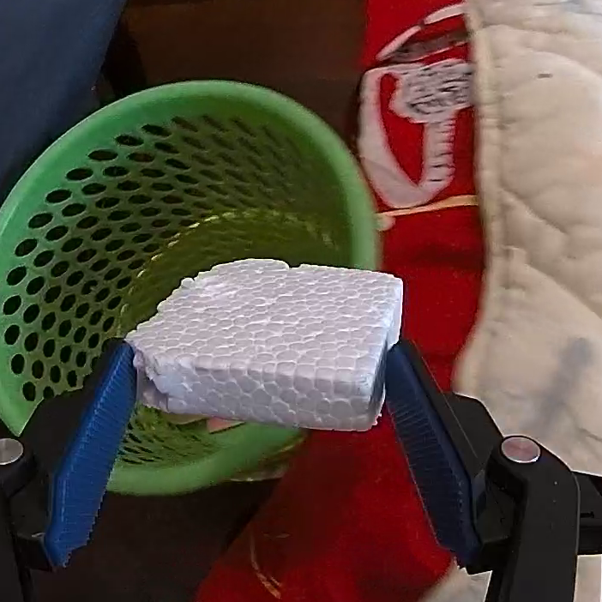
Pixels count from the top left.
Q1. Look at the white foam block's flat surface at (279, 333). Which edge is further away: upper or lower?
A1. Upper.

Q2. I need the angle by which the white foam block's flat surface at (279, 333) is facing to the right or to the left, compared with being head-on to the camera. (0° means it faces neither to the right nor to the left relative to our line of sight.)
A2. 6 deg left.

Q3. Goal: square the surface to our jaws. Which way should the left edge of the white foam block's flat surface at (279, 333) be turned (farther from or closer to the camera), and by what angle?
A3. Turn it 4 deg closer to the camera.

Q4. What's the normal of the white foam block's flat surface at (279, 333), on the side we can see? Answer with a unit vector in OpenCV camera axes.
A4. [-0.04, -0.86, -0.51]

